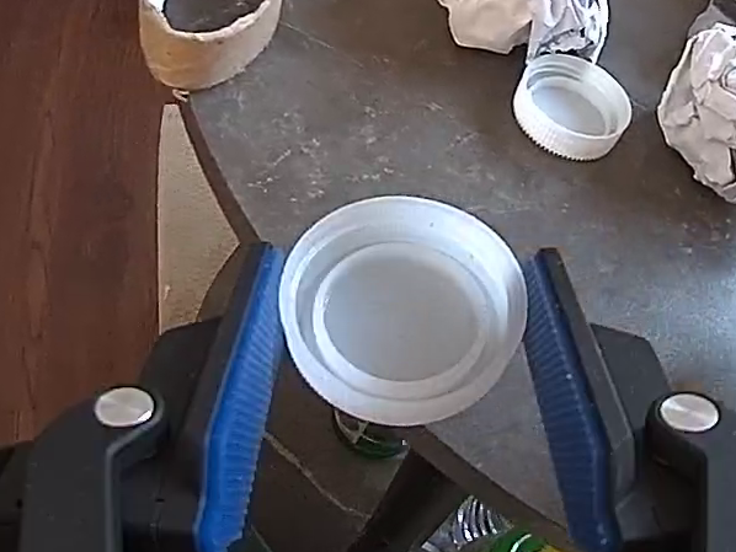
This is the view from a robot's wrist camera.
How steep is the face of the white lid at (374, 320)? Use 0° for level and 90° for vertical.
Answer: 16 deg
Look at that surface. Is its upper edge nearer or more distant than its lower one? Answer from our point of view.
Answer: more distant
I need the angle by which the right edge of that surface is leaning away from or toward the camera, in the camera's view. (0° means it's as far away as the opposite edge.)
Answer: away from the camera by 4 deg
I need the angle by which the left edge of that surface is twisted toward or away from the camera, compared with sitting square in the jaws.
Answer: toward the camera by 5 deg
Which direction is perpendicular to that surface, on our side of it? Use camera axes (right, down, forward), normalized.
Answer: (0.06, -0.30, -0.95)
